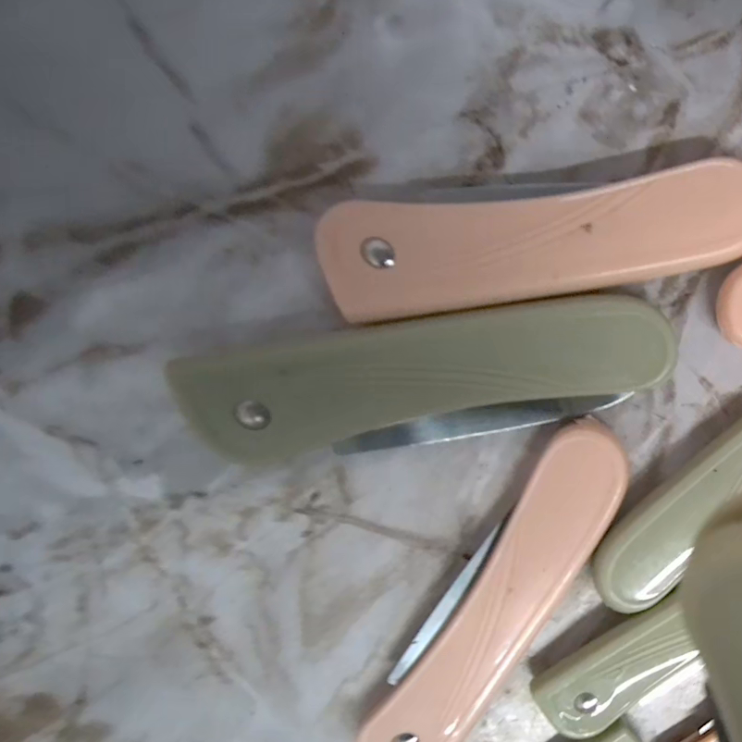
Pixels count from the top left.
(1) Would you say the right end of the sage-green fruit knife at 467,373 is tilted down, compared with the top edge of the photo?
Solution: no
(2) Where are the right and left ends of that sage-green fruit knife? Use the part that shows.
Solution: 674,334 and 187,427
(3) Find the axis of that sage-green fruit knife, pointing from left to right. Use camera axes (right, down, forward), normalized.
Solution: (0.95, -0.26, -0.19)
